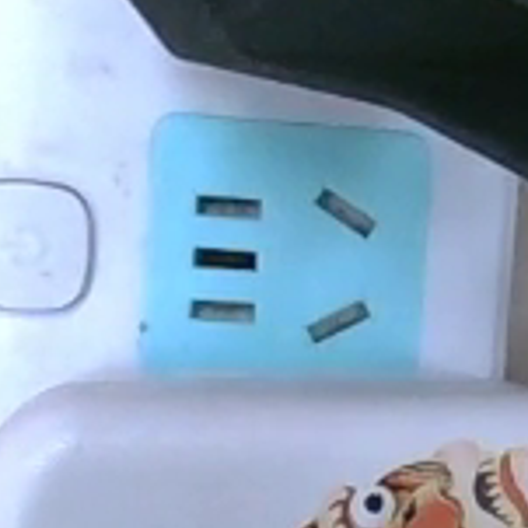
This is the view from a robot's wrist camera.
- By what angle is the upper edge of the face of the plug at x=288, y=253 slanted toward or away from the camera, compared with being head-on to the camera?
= away by 3 deg
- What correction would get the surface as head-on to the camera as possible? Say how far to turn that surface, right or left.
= turn it left by 4 deg
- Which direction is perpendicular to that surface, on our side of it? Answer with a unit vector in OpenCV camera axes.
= [0.05, -0.05, -1.00]
